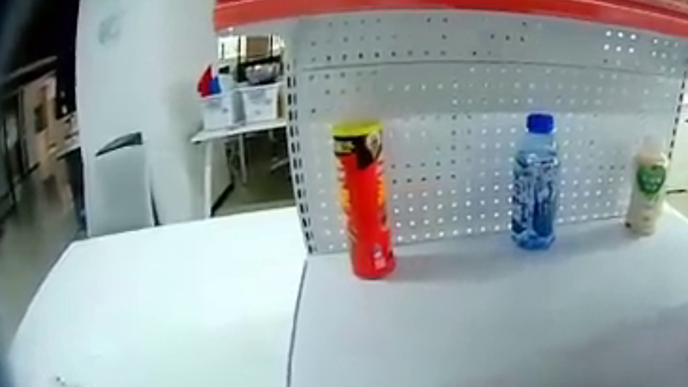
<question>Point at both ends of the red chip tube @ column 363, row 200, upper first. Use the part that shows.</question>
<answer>column 357, row 121 and column 375, row 279</answer>
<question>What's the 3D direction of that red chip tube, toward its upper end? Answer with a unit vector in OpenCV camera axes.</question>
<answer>(-0.13, -0.93, -0.35)</answer>
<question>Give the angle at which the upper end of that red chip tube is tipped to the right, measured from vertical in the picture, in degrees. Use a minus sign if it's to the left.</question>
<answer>-7</answer>
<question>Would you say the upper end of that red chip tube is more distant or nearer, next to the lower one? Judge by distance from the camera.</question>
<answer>Nearer.</answer>
